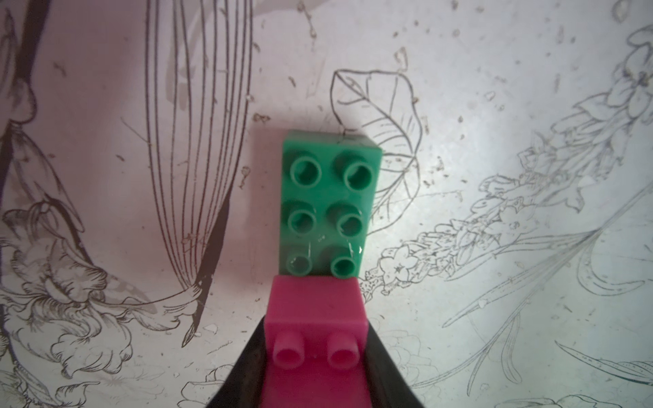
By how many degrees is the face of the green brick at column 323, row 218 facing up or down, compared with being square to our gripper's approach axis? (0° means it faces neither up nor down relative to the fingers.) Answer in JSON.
{"direction": "up", "degrees": 6}

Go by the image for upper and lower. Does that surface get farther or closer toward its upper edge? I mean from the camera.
closer

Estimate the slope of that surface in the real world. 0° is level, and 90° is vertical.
4 degrees

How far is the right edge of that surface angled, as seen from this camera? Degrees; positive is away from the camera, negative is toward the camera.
2

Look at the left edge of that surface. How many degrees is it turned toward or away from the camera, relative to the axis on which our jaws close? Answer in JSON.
{"direction": "none", "degrees": 0}

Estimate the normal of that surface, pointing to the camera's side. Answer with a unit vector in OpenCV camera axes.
x=0.04, y=0.37, z=-0.93

